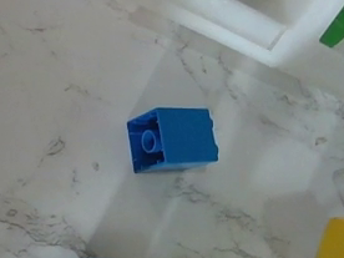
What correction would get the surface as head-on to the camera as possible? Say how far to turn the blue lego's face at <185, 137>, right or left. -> Turn it 40 degrees left
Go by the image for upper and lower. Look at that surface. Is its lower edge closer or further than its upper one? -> Closer
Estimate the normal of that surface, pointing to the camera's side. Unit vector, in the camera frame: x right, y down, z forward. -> x=0.61, y=-0.24, z=-0.76
